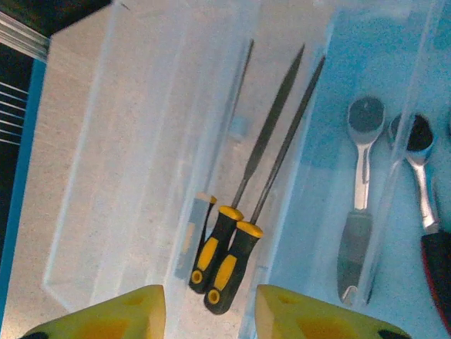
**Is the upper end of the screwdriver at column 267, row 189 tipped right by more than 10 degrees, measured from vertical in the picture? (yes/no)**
Yes.

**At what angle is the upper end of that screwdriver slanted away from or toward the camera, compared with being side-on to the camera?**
Away from the camera by 3 degrees.

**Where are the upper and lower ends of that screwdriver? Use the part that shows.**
column 324, row 56 and column 213, row 313

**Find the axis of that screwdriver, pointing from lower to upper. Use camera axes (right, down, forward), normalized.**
x=0.39, y=-0.92, z=0.05

